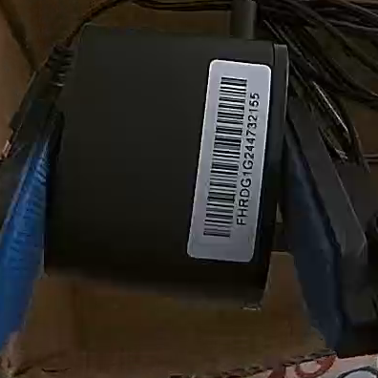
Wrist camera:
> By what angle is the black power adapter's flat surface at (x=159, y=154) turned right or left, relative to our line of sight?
2 deg left
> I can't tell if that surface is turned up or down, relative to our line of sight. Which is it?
up
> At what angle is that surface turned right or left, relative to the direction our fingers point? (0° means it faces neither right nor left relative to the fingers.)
4 deg left
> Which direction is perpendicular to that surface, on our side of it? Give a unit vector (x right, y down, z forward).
x=0.00, y=-0.10, z=-1.00
